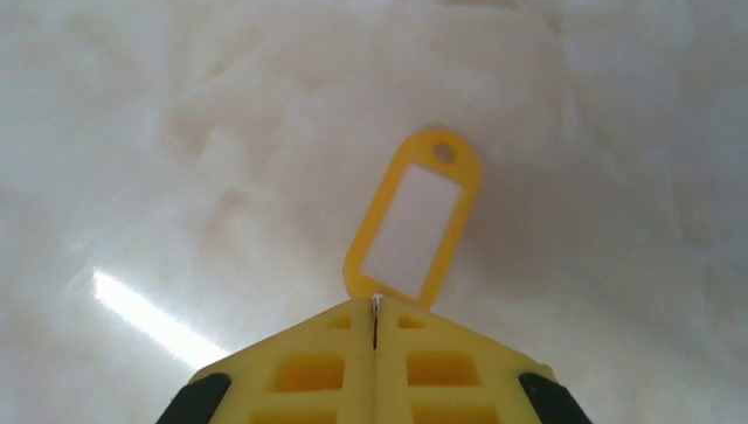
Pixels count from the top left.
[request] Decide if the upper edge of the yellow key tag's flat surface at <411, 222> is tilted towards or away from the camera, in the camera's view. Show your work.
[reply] Normal (right, down, forward): (-0.03, 0.20, -0.98)
Result: Towards
